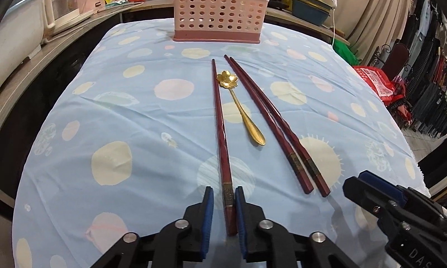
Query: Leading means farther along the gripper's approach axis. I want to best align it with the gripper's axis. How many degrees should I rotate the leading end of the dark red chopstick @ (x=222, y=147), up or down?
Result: Turn it down by 40 degrees
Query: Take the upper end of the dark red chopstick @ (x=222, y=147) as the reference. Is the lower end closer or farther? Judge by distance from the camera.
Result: Closer
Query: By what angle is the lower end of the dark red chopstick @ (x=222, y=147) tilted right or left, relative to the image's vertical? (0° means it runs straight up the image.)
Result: Right by 6 degrees
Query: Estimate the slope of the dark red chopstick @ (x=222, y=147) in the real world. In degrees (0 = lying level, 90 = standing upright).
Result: 0 degrees
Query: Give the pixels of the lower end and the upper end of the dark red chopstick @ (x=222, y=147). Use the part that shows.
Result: (x=232, y=235) and (x=213, y=59)
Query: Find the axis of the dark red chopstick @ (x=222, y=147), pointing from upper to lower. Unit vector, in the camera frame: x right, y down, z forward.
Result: x=0.09, y=0.78, z=-0.62
